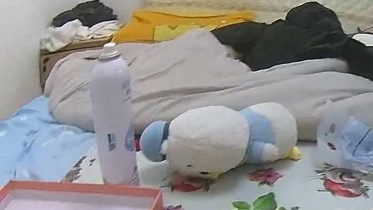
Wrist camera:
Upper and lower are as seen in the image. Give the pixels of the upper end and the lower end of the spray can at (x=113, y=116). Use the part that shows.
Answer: (x=111, y=42) and (x=122, y=189)
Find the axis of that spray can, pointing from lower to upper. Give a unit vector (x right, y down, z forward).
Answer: [-0.04, -0.96, -0.29]
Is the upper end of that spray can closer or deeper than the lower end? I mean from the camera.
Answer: closer
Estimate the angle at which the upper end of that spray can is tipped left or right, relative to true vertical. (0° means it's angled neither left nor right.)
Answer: left by 1 degree
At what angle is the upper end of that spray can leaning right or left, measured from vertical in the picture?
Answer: left by 4 degrees
